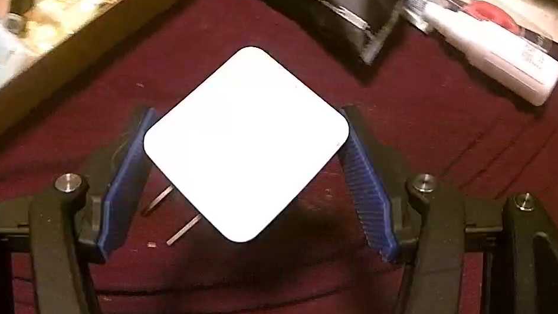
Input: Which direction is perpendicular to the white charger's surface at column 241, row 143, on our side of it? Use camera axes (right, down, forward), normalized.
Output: x=0.06, y=-0.26, z=-0.96
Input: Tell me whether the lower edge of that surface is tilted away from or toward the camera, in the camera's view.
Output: Toward.
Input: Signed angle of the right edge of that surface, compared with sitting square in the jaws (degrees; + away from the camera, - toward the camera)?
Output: -1
